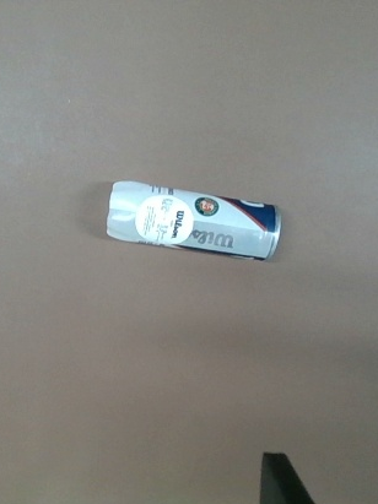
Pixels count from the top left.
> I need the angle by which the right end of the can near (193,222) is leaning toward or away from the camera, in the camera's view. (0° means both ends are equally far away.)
Away from the camera by 8°.
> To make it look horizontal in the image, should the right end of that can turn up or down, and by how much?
Turn it up by 8°.
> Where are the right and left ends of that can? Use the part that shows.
(279,234) and (108,210)
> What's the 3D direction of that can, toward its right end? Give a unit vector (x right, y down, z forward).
x=0.98, y=0.13, z=0.13
